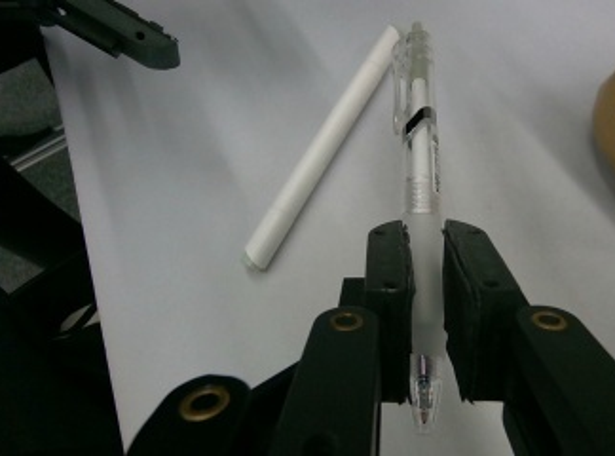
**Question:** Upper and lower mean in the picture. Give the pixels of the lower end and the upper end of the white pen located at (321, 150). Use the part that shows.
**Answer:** (249, 266) and (397, 30)

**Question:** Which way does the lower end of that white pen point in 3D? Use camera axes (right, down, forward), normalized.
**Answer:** x=-0.50, y=0.84, z=-0.20

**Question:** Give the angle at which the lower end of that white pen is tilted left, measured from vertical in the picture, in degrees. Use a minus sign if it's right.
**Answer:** 32

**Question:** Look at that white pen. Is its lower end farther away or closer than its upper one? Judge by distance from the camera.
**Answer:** closer

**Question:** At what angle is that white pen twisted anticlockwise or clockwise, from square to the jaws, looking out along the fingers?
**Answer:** 32° clockwise

